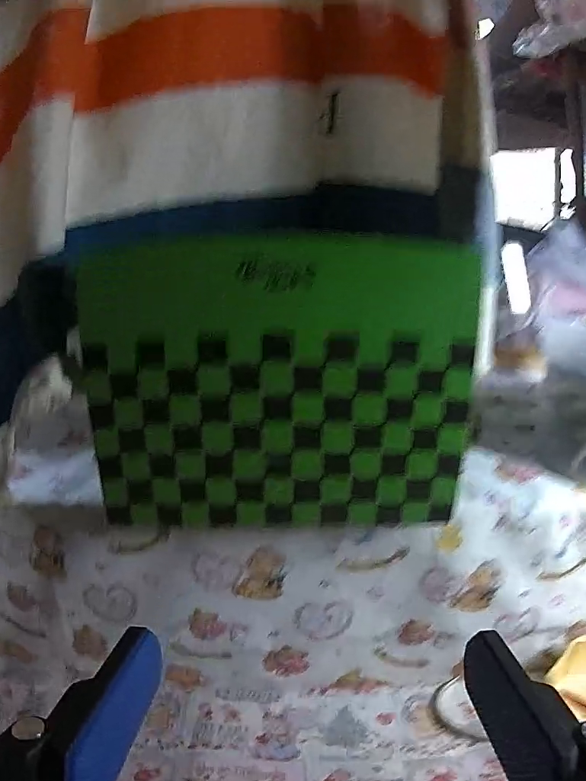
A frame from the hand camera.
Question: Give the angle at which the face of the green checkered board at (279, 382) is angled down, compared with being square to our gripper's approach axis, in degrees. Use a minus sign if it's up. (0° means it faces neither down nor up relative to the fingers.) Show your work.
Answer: Normal (right, down, forward): [0.01, 0.26, -0.97]
Fingers: [0.02, -0.02, 1.00]
Result: 14

